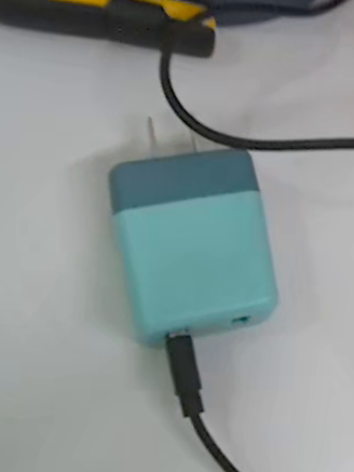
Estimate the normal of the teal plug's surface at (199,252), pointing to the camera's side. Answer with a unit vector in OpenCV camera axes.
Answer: (0.01, -0.31, -0.95)
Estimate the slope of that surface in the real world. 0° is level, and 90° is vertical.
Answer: 1°
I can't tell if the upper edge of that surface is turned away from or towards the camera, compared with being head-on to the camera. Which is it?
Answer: Away
